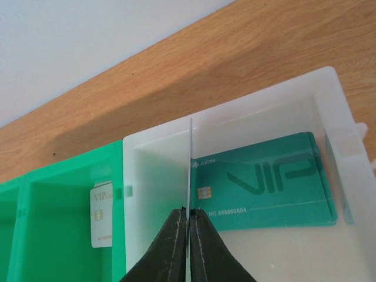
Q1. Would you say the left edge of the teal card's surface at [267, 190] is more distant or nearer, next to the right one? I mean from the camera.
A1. more distant

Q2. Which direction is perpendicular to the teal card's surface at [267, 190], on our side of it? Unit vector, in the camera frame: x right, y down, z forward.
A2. x=-0.51, y=-0.20, z=-0.84

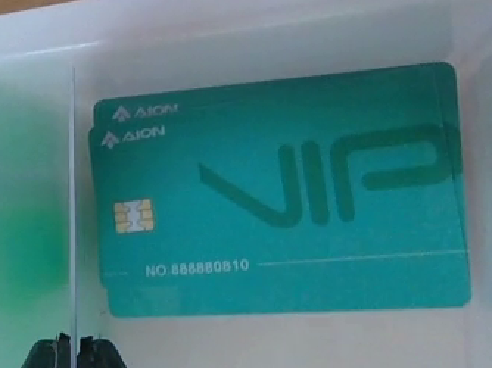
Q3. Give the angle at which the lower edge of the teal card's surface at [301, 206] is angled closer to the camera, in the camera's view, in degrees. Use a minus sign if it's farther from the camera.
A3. -3

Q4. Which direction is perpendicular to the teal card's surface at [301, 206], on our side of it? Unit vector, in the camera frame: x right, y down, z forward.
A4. x=-0.17, y=0.02, z=-0.98

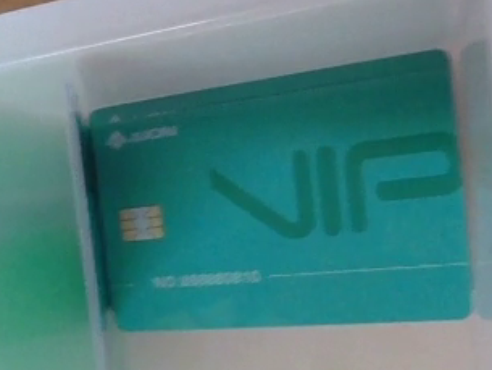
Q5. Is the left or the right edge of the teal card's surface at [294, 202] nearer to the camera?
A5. right

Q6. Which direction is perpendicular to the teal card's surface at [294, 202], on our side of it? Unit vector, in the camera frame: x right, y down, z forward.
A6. x=-0.25, y=0.04, z=-0.97

